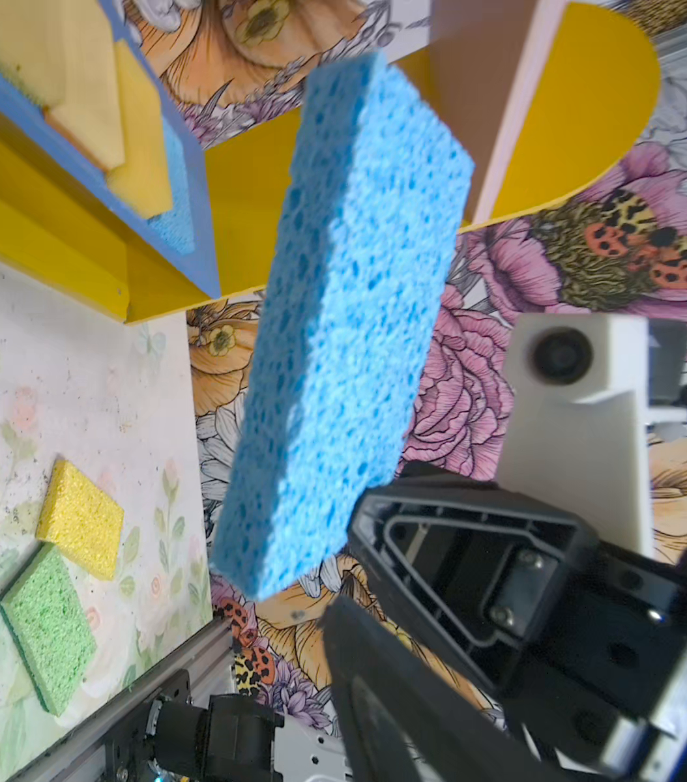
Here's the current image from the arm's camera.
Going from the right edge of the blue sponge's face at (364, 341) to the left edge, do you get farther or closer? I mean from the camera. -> closer
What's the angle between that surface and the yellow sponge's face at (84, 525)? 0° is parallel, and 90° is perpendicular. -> 31 degrees
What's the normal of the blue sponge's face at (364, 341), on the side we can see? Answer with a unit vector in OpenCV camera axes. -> [0.87, 0.22, -0.43]
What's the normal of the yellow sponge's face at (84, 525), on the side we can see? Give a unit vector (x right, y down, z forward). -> [0.99, -0.15, -0.08]
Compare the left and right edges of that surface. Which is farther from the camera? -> the right edge
